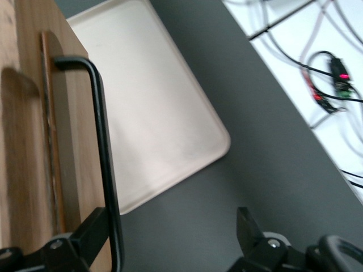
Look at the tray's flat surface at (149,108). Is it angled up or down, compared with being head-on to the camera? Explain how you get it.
Normal (right, down, forward): (0.07, -0.12, -0.99)
Result: up
